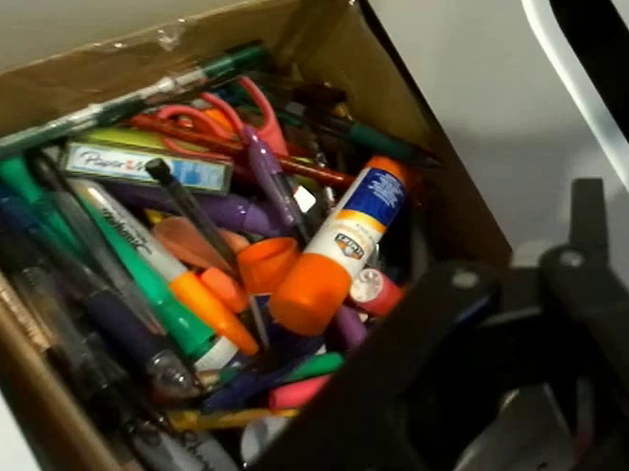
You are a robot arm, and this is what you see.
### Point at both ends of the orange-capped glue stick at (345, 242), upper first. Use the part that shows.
(397, 162) and (289, 329)

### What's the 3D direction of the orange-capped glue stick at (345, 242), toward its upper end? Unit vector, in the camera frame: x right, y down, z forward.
[0.47, -0.72, 0.52]

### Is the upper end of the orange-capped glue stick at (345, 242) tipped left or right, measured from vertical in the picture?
right

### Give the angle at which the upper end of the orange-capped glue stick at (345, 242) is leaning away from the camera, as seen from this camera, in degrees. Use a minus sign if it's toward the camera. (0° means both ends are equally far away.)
32

